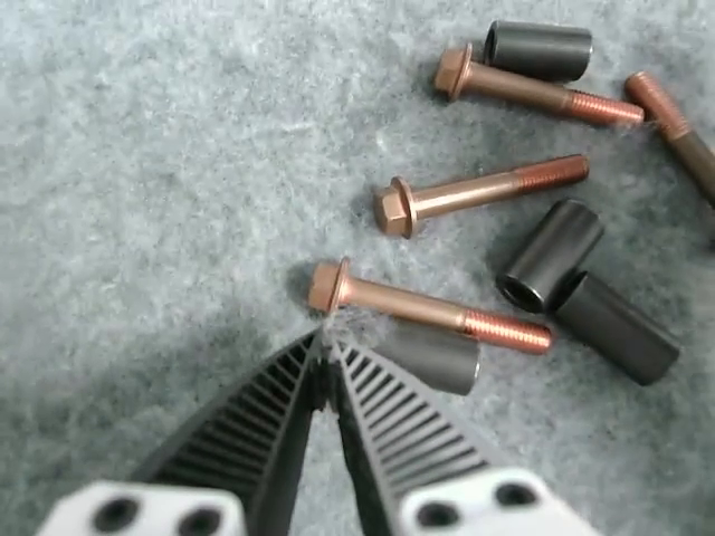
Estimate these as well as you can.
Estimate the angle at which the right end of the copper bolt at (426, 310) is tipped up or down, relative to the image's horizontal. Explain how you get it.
Ends: right (550, 343); left (312, 279)
Result: down by 15°
